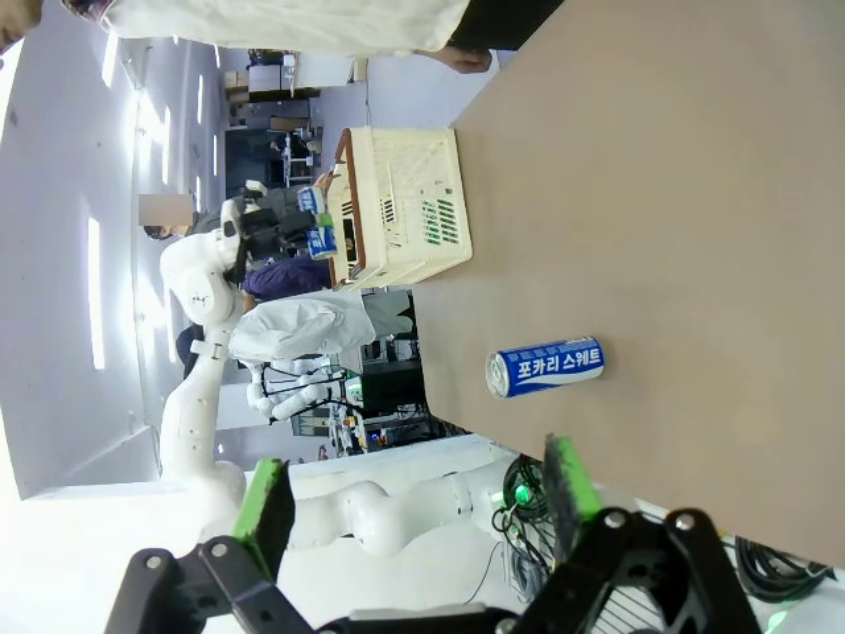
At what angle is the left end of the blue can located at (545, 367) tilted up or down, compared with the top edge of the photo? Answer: 9 deg down.
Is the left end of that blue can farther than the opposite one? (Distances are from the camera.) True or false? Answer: False.
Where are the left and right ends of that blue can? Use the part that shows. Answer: (486, 376) and (603, 357)
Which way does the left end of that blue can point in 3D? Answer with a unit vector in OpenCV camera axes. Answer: [-0.97, 0.11, -0.22]
